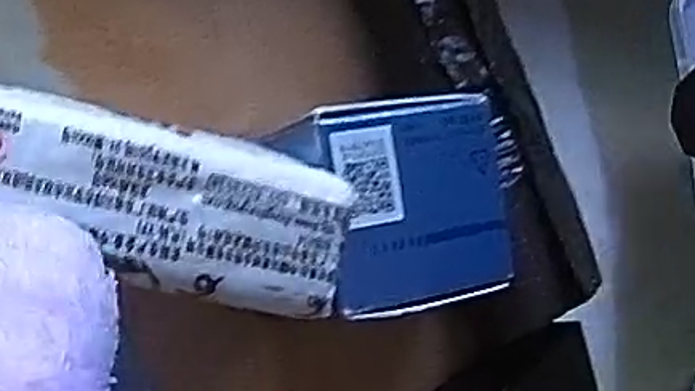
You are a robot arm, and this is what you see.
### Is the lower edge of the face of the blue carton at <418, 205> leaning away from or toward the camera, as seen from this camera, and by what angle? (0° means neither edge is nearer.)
Toward the camera by 7 degrees.

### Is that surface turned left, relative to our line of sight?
No.

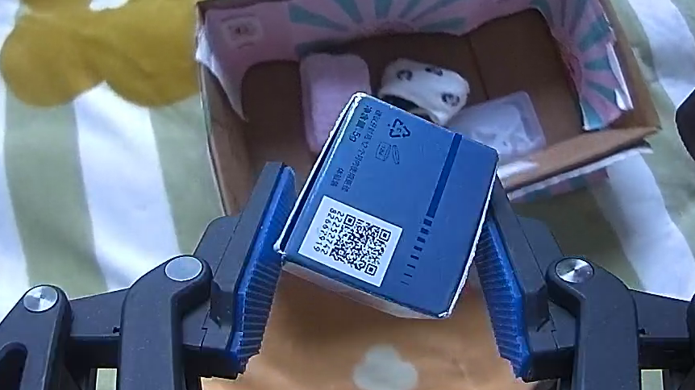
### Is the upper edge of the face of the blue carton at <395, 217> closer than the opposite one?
No.

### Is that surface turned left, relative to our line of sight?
No.

